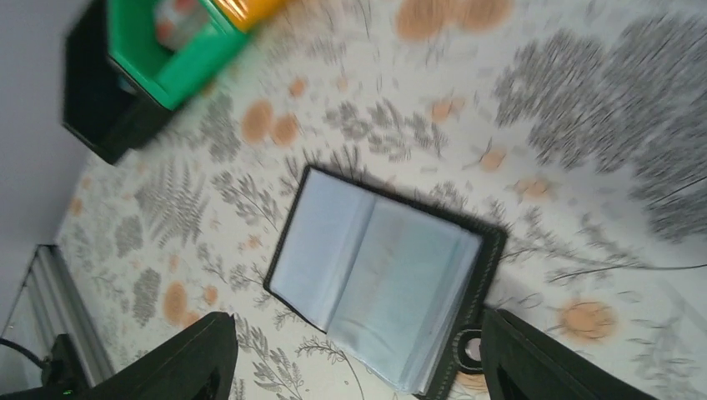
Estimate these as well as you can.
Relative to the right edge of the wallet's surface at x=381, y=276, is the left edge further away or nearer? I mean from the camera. further away
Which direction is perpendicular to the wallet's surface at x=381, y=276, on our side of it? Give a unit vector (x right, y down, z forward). x=-0.57, y=-0.20, z=-0.79
